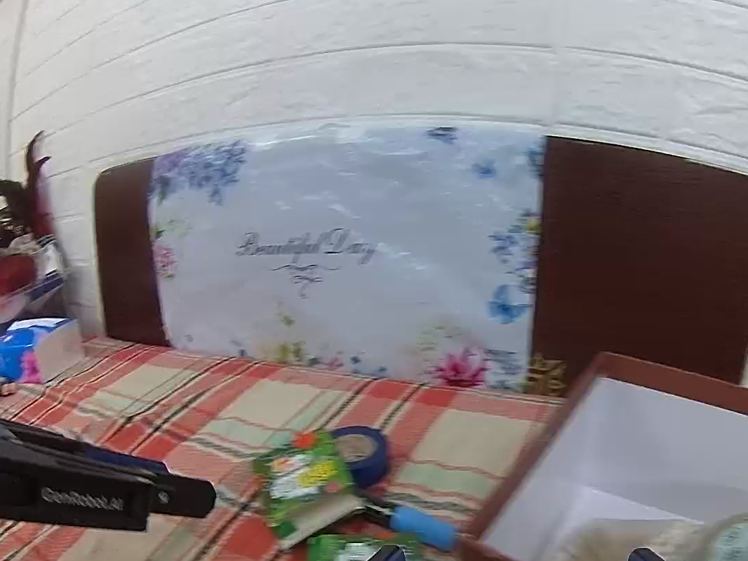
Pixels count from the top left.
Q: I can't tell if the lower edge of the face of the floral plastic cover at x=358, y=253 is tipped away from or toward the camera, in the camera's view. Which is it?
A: away
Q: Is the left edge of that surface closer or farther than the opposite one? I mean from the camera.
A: farther
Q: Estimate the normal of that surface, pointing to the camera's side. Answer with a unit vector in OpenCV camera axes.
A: [-0.43, 0.20, -0.88]
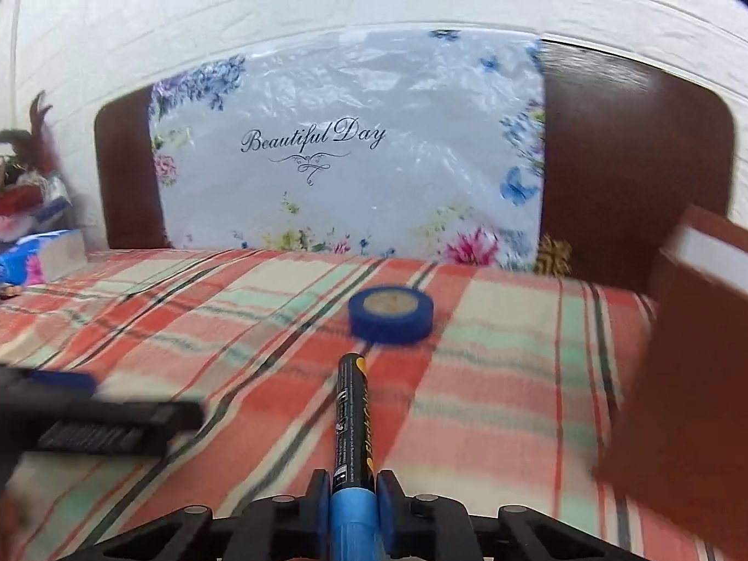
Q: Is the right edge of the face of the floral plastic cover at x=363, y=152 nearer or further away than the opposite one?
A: nearer
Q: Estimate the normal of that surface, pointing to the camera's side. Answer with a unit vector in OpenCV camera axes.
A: [-0.32, 0.30, -0.90]
